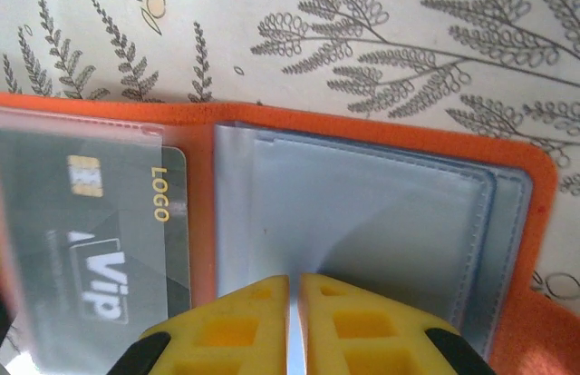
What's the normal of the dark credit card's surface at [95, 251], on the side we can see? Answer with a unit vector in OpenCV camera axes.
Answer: x=-0.24, y=0.34, z=-0.91
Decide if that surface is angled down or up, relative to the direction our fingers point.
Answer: up
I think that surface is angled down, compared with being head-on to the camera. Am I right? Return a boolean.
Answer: true
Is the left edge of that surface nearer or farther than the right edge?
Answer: farther
